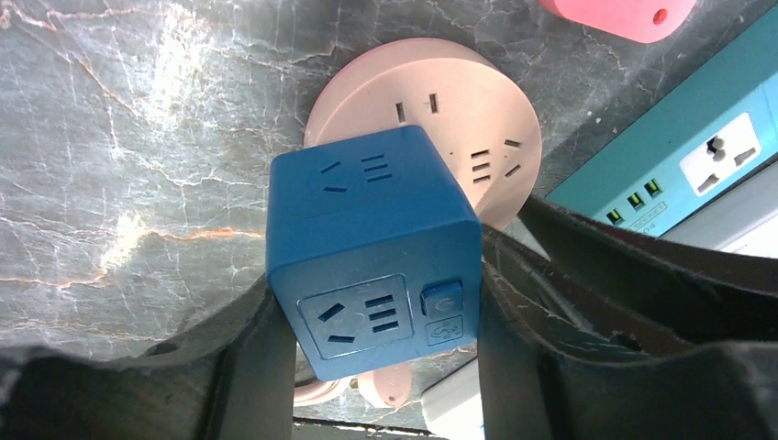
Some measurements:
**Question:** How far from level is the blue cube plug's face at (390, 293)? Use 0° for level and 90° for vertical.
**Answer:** 2 deg.

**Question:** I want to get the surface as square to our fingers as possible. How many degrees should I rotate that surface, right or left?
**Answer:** Turn it left by 12 deg.

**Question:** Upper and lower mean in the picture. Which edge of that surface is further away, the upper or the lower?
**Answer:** The lower edge.

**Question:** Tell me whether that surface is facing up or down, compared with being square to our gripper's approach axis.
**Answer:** Up.

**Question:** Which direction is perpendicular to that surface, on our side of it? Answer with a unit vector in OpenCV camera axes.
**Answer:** [0.19, 0.56, -0.81]

